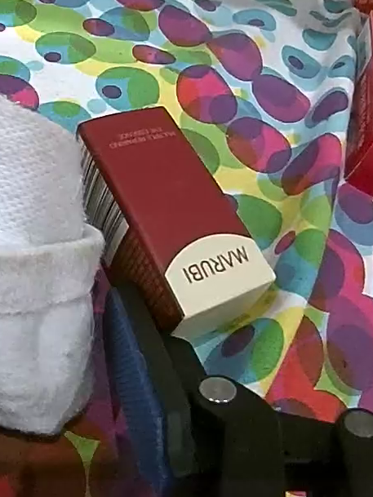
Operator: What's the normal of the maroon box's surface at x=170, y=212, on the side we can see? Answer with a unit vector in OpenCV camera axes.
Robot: (0.33, -0.49, -0.81)
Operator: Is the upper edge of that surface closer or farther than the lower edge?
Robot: farther
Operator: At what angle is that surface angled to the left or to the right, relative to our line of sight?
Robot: 21° to the right
